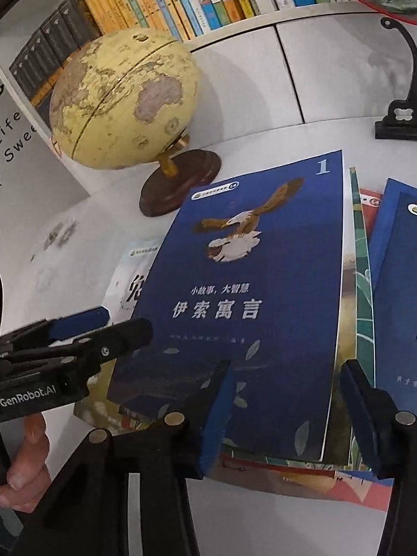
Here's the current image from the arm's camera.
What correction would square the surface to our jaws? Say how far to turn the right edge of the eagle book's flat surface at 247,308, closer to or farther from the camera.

turn it 20° farther from the camera

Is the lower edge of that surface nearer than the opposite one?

yep

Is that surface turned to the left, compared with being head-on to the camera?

yep

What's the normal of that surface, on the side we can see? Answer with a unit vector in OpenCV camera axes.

[-0.55, -0.54, -0.64]

